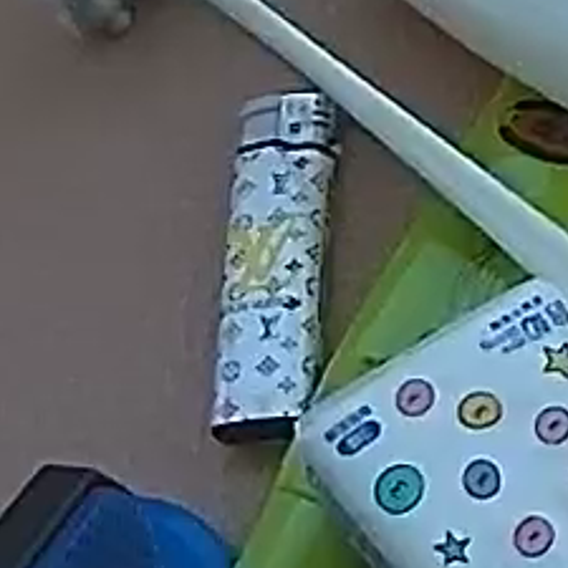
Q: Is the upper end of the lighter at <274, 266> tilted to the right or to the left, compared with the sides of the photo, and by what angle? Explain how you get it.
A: Ends: upper <290, 89>; lower <262, 443>
Result: 5 degrees right
